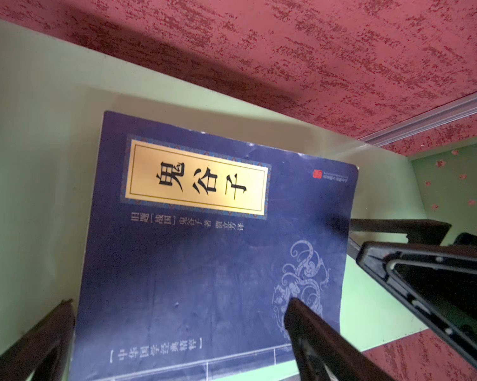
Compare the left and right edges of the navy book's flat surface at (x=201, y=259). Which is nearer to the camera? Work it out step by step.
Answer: Normal (right, down, forward): (0.59, -0.14, -0.80)
Result: left
